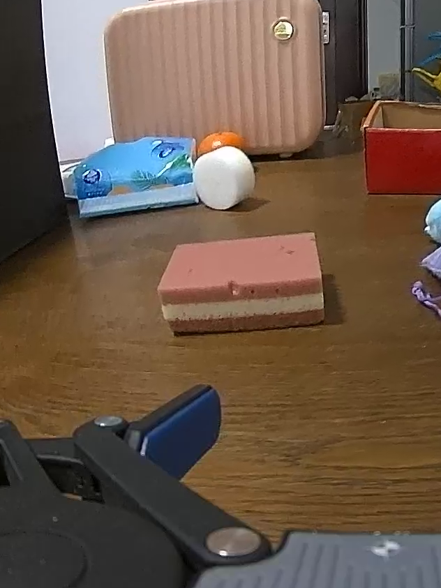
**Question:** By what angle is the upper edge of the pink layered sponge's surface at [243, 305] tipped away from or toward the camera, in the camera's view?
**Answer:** 26 degrees toward the camera.

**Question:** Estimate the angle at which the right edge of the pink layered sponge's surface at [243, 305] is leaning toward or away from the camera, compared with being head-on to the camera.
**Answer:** 4 degrees toward the camera.

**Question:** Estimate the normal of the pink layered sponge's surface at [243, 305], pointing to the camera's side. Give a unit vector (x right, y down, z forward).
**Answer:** (-0.10, 0.41, -0.91)

